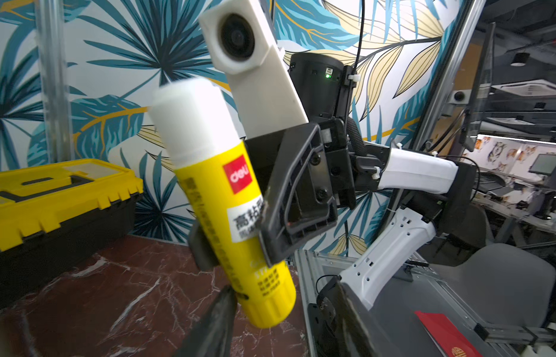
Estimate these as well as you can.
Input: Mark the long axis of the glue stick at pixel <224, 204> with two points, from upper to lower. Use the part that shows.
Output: <175, 81> and <273, 326>
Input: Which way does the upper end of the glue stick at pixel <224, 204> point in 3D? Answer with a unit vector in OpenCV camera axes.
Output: (-0.30, -0.91, -0.28)
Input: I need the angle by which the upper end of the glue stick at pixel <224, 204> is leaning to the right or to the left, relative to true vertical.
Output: To the left by 30 degrees.
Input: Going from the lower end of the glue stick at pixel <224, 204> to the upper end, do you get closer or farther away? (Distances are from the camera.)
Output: Closer.
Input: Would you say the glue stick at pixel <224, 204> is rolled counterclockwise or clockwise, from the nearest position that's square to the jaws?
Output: Counterclockwise.
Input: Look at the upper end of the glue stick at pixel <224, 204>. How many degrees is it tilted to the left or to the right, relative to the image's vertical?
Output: To the left by 22 degrees.
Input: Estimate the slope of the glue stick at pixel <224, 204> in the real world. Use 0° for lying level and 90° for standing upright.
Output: 60 degrees.
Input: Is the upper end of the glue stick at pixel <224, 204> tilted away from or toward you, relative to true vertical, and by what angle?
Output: Away from me by 4 degrees.
